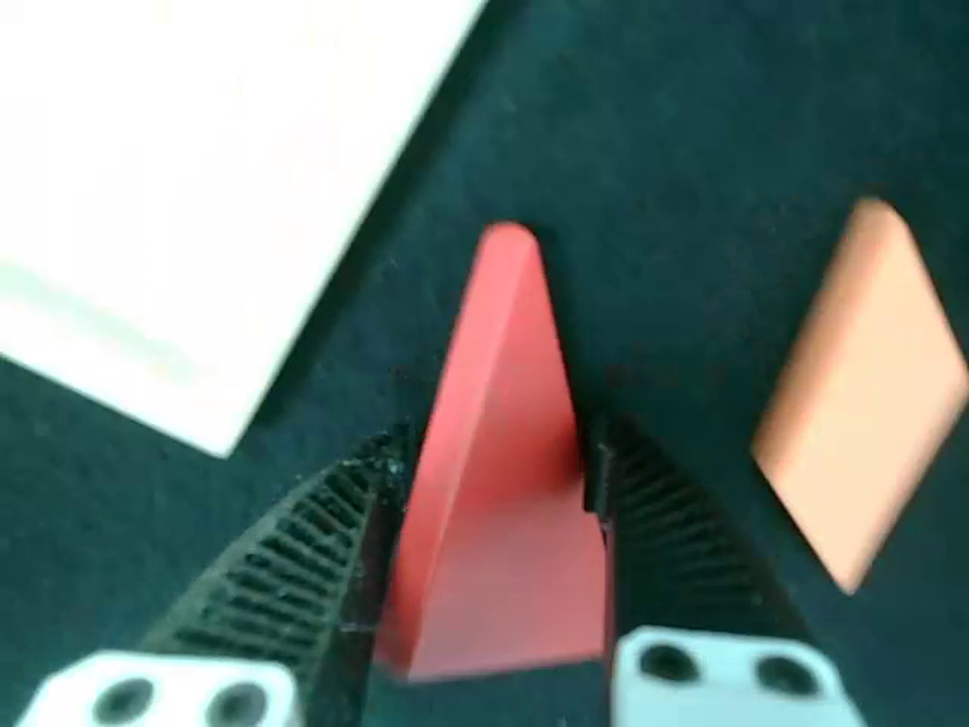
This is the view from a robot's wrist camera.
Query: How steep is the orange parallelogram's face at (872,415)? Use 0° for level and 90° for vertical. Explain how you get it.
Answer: Normal (right, down, forward): (0.09, 0.47, -0.88)
Up: (0.01, 0.45, -0.89)
Result: 5 degrees
